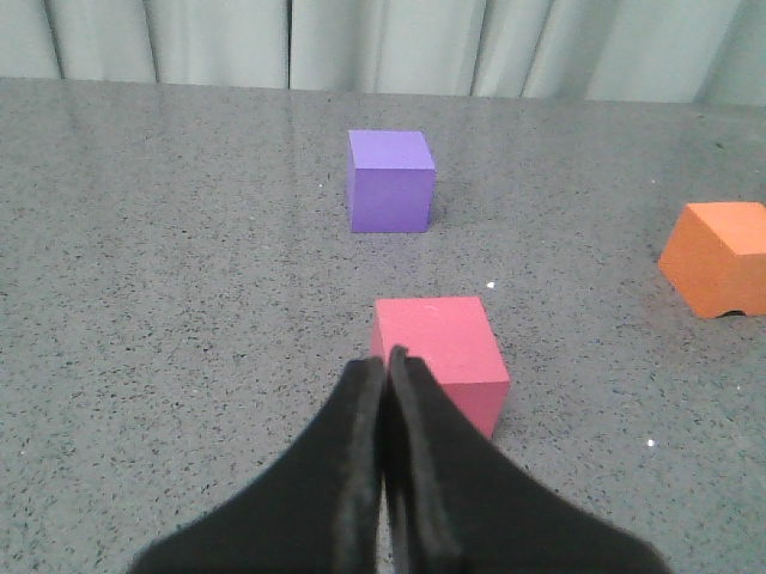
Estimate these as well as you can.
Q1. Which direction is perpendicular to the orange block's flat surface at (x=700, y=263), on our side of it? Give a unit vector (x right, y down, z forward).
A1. x=-0.99, y=0.07, z=-0.15

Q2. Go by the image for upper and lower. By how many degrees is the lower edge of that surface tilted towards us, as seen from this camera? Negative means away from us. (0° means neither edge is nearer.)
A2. -6

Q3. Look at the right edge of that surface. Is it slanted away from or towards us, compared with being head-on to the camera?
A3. Towards

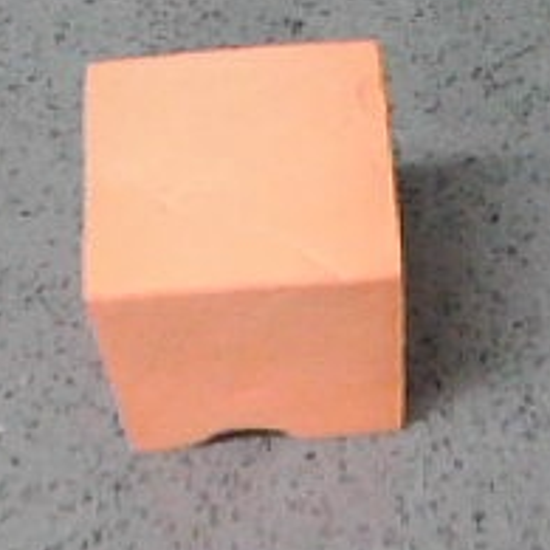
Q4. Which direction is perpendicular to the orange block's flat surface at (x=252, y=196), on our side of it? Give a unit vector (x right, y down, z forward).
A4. x=-0.06, y=-0.59, z=-0.80

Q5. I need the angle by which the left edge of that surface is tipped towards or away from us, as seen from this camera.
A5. Away by 6°

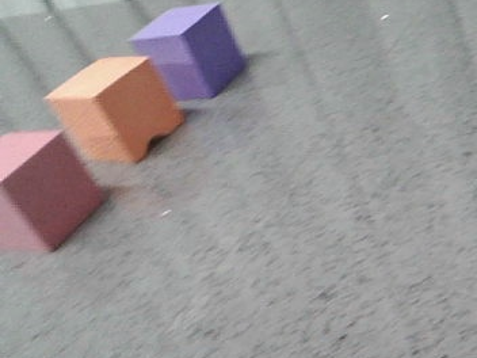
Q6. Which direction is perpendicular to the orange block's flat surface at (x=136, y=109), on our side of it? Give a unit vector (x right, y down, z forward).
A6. x=0.70, y=0.04, z=-0.72

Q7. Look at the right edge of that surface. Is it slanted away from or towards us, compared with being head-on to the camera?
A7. Away

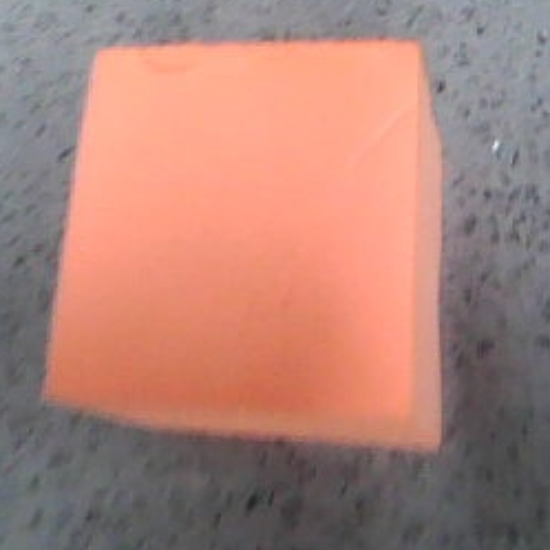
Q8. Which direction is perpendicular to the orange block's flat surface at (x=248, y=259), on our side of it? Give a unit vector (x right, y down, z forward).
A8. x=-0.20, y=-0.21, z=-0.96

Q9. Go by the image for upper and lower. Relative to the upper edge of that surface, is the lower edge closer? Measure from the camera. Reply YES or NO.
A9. YES

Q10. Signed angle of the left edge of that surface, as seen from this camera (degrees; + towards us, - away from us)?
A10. -13

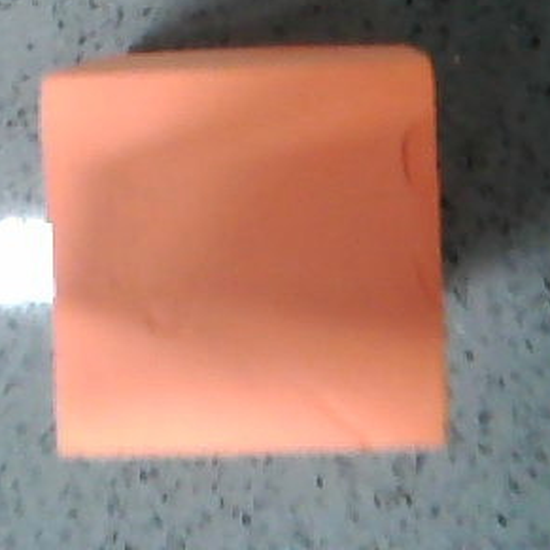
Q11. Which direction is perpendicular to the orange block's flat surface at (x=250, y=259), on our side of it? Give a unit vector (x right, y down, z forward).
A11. x=-0.06, y=0.25, z=-0.97

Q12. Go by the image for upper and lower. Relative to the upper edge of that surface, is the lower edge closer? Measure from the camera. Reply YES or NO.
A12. NO

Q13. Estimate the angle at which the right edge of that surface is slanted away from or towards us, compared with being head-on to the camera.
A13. Towards by 5°

